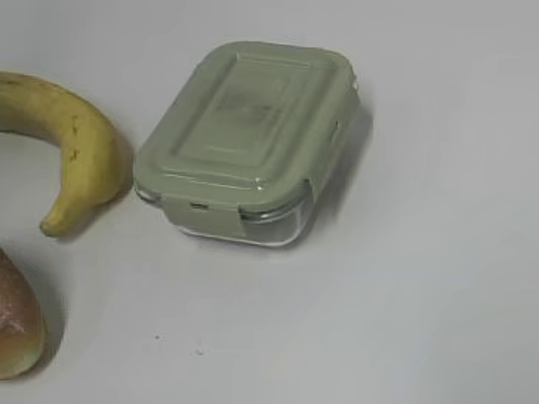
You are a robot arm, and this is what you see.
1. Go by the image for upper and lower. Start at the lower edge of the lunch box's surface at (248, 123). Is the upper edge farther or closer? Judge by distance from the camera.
farther
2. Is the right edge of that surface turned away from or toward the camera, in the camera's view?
toward
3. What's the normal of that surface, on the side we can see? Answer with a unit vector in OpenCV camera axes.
(-0.22, -0.72, -0.66)
